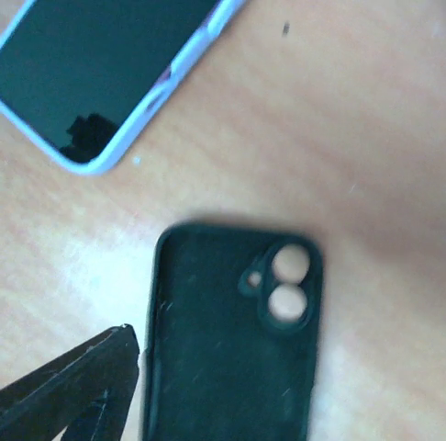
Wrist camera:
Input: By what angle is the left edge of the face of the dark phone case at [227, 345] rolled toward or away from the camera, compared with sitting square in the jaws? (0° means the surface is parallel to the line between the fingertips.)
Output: 4 degrees away
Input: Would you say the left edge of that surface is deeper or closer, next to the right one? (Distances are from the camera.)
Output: Deeper
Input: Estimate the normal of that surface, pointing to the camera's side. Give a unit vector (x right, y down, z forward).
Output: x=-0.26, y=0.03, z=-0.96
